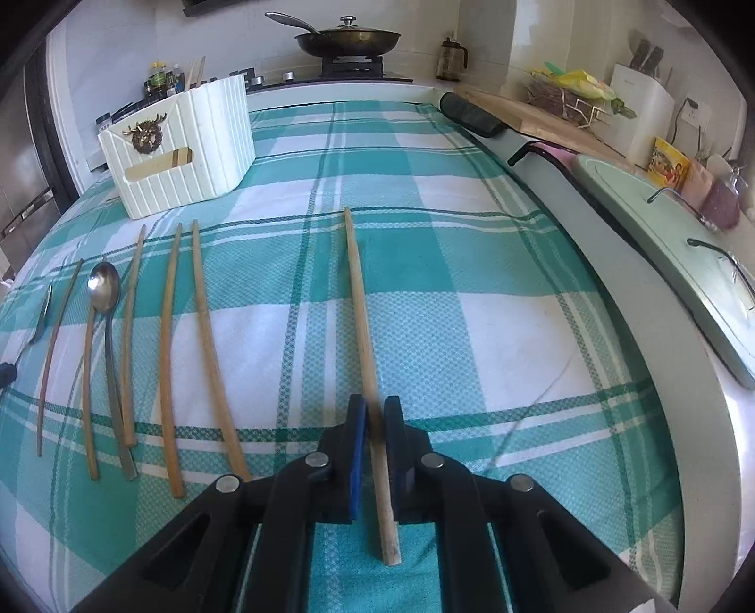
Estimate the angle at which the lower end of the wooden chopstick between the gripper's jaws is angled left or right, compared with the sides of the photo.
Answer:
7° right.
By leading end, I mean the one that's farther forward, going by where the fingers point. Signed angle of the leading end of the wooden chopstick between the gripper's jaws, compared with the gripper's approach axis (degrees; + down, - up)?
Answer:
-37
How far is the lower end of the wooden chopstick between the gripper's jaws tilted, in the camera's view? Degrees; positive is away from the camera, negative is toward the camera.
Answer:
-40
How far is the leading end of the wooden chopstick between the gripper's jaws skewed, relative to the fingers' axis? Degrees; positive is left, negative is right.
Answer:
8
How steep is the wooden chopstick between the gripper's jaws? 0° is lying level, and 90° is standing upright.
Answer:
3°.
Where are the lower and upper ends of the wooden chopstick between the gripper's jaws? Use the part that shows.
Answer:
(393,565) and (348,207)
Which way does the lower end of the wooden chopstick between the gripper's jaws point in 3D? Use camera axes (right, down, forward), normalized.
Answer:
(0.13, 0.74, -0.67)
